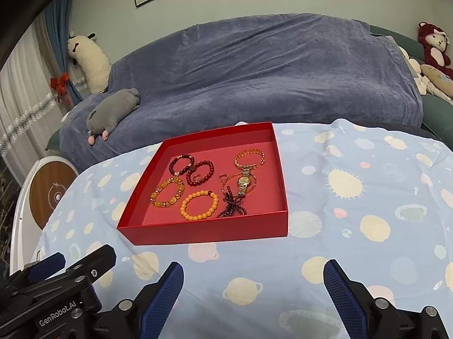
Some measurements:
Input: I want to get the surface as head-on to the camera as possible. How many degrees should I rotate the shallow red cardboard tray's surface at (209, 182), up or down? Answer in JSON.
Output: {"turn": "down", "degrees": 50}
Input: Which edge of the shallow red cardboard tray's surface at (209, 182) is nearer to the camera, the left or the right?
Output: The right edge
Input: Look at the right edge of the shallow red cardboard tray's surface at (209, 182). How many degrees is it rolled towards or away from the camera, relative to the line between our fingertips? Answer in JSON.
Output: {"direction": "towards", "degrees": 8}
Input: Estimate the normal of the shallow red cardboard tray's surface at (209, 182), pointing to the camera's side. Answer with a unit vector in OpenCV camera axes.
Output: x=-0.23, y=-0.78, z=-0.59
